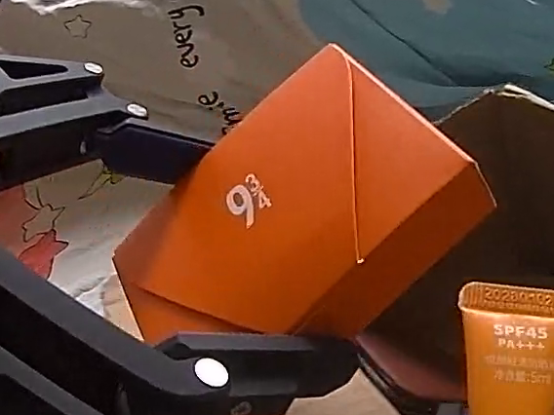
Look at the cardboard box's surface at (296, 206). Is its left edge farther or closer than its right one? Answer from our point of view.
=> farther
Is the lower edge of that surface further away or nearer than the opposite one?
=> nearer
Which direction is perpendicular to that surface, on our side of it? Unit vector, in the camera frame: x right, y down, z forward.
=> [-0.54, -0.47, -0.70]
